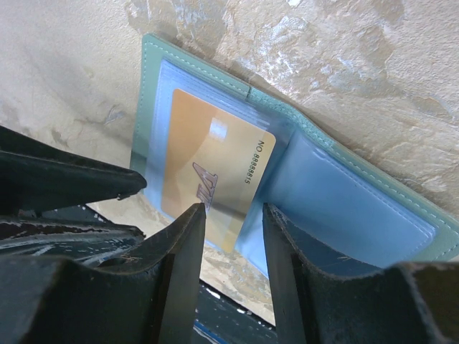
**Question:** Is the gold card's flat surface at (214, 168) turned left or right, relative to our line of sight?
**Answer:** Left.

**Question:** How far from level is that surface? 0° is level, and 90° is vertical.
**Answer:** 0°.

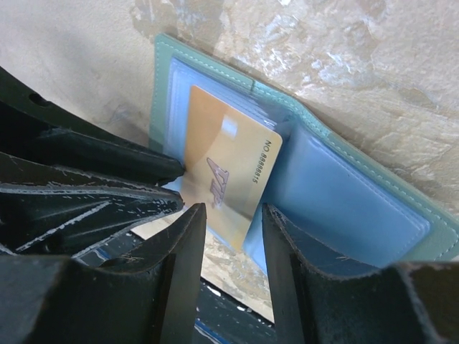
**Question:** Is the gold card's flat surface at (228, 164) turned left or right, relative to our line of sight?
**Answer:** Left.

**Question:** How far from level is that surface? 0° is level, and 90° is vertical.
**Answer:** 7°.

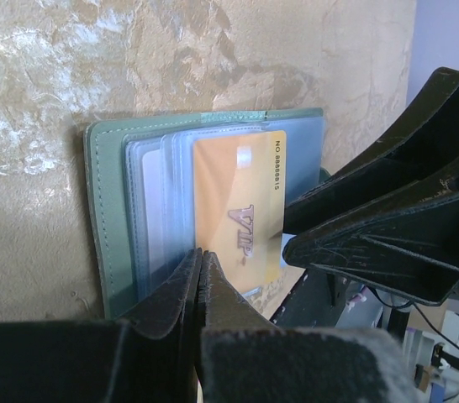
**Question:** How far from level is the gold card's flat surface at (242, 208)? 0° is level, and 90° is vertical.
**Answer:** 19°.

